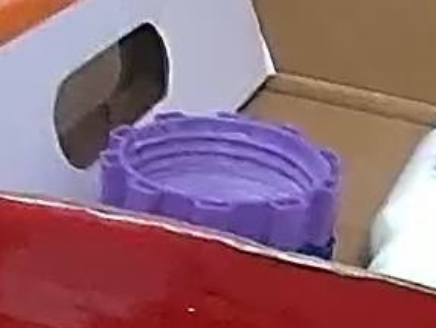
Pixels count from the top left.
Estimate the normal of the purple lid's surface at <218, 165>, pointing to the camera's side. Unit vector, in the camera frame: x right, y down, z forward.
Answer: (0.07, -0.87, -0.49)
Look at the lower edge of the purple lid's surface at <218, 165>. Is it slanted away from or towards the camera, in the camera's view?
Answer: towards the camera
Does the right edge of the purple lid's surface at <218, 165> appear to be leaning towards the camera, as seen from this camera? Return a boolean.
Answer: false
